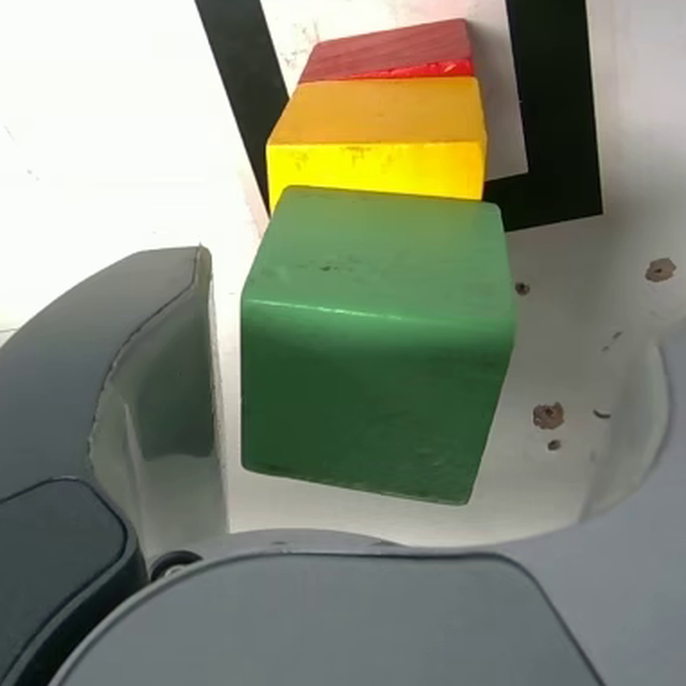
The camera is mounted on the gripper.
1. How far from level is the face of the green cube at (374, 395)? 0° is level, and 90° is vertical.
4 degrees
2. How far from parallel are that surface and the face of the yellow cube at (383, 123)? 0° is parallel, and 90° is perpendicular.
86 degrees
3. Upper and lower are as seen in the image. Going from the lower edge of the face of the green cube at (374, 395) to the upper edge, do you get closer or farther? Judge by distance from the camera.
closer
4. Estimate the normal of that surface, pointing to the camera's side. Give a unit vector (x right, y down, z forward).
(-0.14, 0.55, -0.82)
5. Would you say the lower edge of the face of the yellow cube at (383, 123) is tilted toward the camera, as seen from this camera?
yes
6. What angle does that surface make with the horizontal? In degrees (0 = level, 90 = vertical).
89 degrees
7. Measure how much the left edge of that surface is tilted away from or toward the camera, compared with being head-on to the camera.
away by 4 degrees
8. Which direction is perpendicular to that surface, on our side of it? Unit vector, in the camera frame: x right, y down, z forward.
(-0.02, -0.79, -0.61)
